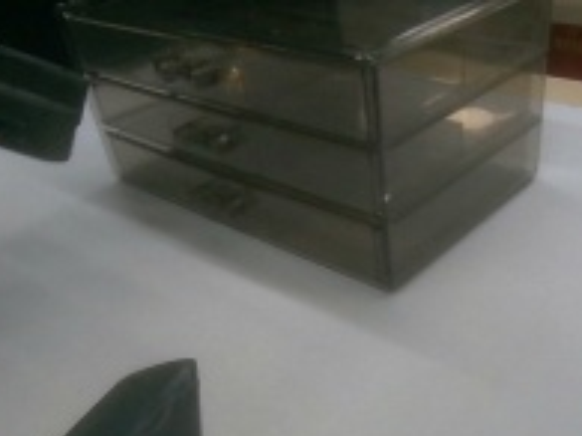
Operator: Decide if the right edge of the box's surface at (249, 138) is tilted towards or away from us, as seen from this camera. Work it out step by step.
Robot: Normal (right, down, forward): x=-0.71, y=0.40, z=-0.57
Result: towards
